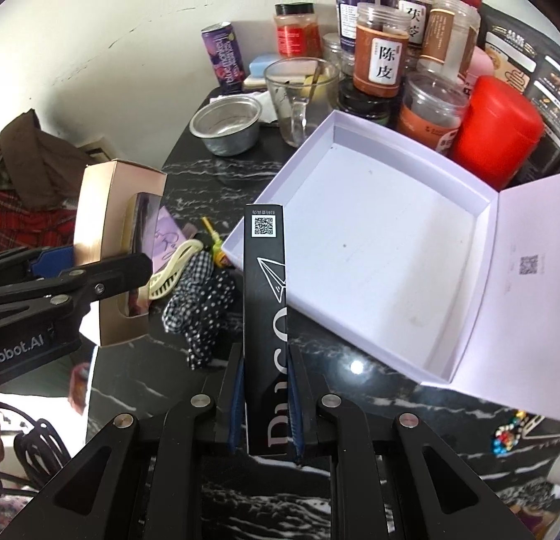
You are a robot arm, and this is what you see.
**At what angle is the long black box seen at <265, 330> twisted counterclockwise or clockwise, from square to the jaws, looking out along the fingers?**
0 deg

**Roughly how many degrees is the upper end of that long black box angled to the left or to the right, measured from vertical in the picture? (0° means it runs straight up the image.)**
0 deg

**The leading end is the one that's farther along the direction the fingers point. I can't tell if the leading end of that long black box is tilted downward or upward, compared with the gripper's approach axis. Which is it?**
Up

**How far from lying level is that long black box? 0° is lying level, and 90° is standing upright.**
7 deg

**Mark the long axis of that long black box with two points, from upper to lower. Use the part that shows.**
<265, 204> and <265, 455>

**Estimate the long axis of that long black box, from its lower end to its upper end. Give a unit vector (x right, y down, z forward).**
[-0.01, -0.97, 0.23]

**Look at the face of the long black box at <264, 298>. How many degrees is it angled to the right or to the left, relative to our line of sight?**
Right by 2 deg

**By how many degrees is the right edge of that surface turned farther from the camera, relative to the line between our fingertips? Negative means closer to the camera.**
2

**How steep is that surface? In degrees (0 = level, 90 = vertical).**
15 deg

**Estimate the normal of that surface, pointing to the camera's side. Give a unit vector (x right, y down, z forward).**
[0.09, -0.21, -0.97]

